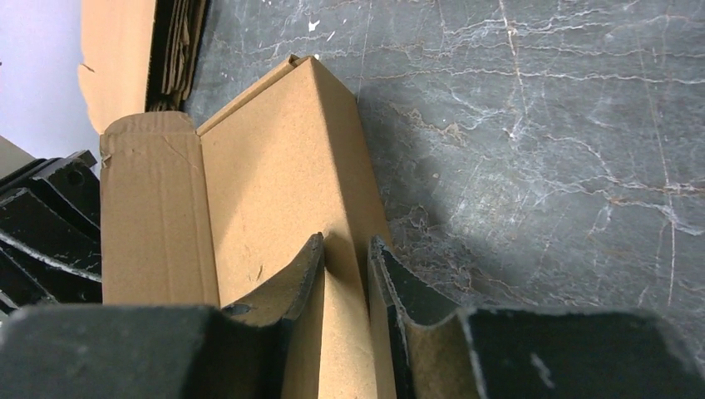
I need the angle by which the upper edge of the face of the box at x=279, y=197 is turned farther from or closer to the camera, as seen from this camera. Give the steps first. Normal (right, down, forward): (-0.56, -0.05, -0.82)
Result: 5 degrees farther
